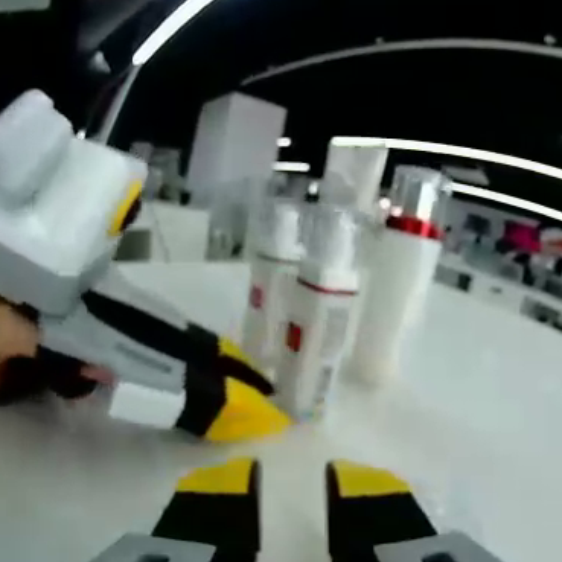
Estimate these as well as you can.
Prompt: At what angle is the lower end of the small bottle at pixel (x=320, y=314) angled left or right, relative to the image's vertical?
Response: Left by 10°.

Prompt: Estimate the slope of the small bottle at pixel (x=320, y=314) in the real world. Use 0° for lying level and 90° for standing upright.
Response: 84°.

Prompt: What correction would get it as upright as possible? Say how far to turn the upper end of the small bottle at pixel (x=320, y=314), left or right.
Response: Turn it right by 2°.

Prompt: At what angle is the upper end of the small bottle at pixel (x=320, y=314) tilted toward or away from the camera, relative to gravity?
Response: Away from the camera by 6°.

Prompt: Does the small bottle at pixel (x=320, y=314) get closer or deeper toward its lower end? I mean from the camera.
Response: Deeper.

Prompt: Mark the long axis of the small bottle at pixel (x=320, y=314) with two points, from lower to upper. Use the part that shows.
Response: (x=300, y=420) and (x=338, y=209)

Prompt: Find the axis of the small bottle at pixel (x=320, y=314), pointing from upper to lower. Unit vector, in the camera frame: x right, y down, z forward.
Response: x=-0.15, y=0.98, z=0.13

